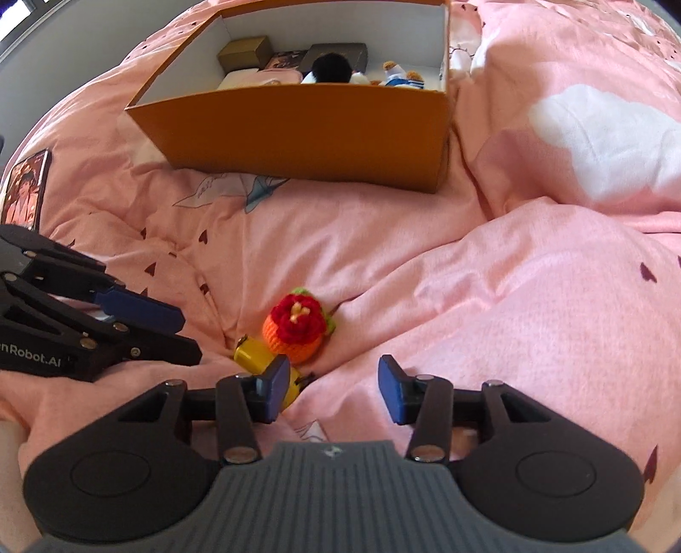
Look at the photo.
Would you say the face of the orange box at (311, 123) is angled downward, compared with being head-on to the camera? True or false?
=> true
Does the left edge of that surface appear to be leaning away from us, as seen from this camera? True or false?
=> true
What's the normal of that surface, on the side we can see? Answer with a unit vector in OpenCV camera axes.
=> (-0.25, 0.91, -0.33)
